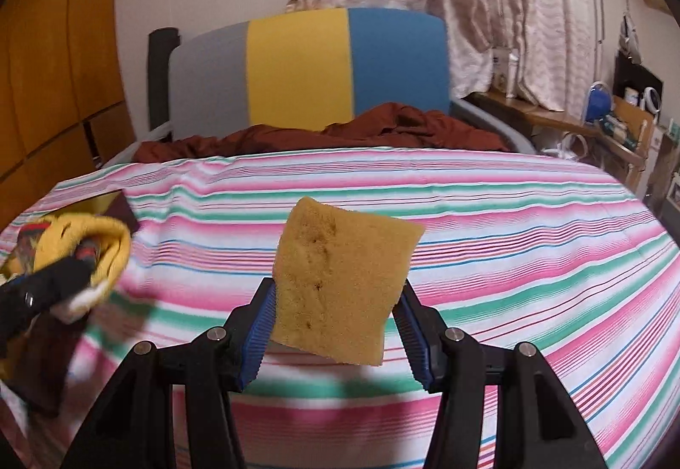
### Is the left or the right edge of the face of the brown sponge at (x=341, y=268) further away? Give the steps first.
Normal (right, down, forward): (-0.30, -0.26, -0.92)
Result: left

